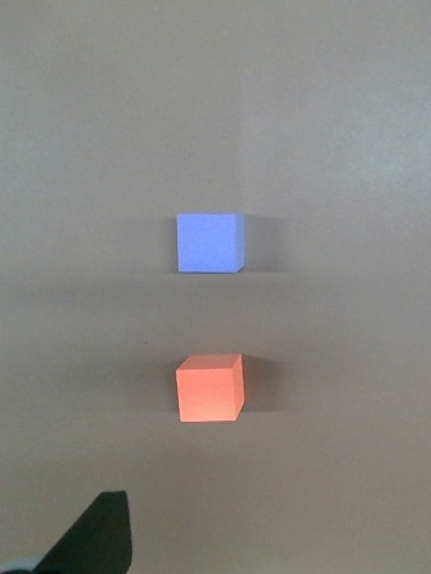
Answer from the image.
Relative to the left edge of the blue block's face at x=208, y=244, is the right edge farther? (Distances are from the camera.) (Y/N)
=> N
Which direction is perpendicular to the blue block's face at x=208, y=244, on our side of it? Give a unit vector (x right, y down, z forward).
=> x=-0.20, y=0.17, z=-0.96
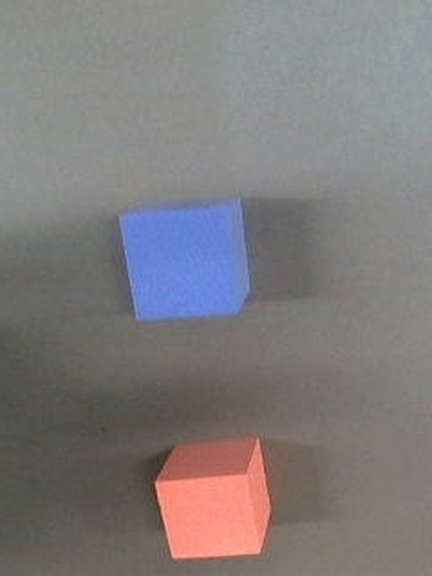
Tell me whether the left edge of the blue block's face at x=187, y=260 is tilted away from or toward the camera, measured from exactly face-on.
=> away
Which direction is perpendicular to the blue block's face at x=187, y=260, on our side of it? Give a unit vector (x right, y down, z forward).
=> x=-0.18, y=0.23, z=-0.96
